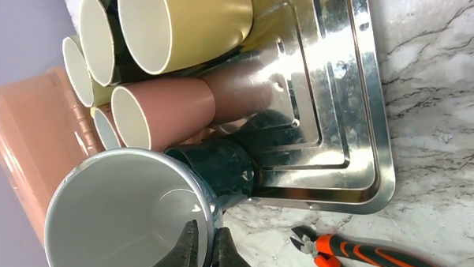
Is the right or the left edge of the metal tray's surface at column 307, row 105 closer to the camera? Right
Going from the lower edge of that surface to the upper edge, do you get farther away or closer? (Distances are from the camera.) Closer
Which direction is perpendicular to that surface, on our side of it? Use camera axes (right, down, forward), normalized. (-0.71, 0.28, -0.65)
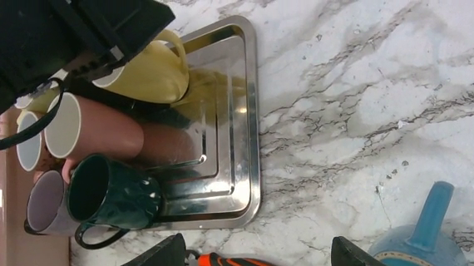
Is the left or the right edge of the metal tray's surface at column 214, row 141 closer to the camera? Right
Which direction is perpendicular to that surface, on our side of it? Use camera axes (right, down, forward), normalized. (-0.58, -0.21, -0.79)
